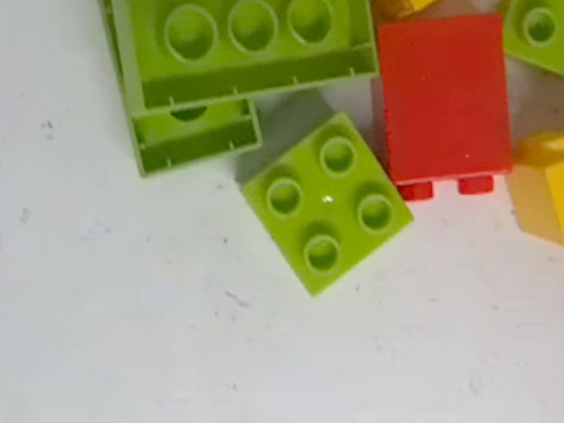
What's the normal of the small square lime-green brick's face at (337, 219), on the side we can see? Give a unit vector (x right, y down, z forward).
[0.10, 0.11, -0.99]
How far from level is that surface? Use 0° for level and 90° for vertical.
0°.
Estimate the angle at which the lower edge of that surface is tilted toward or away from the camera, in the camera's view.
7° away.
